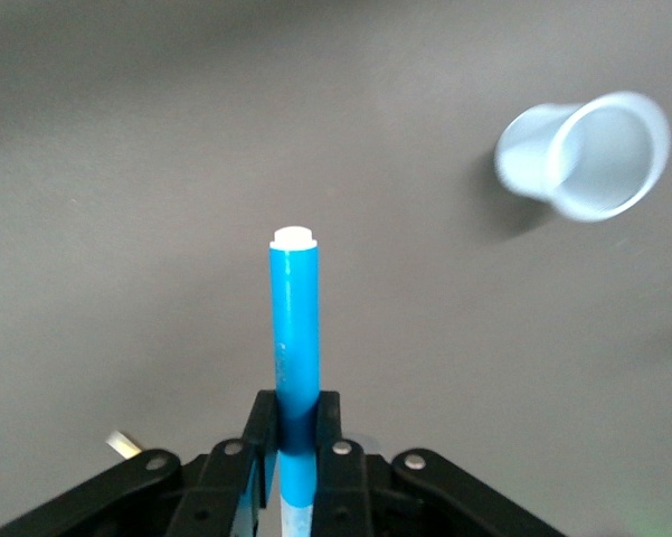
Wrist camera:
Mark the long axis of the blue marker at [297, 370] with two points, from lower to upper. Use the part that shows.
[300, 536] and [295, 226]
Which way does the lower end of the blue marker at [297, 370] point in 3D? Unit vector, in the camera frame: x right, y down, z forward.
x=-0.01, y=0.97, z=0.24
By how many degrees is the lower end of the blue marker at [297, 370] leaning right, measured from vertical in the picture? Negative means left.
1
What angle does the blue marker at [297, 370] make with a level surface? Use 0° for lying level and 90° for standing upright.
4 degrees
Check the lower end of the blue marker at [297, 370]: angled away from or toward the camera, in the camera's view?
away from the camera
